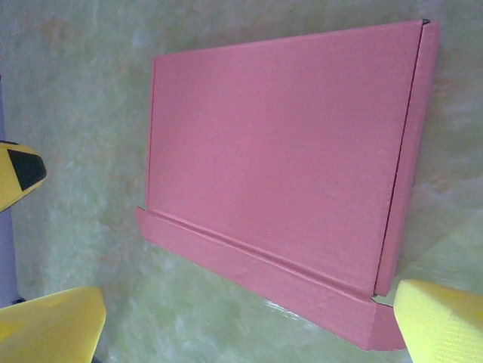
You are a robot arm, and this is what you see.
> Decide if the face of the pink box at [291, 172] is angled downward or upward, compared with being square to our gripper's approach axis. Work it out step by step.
Normal (right, down, forward): x=-0.63, y=0.04, z=-0.78
Fingers: x=0.01, y=-0.42, z=0.91
Result: upward
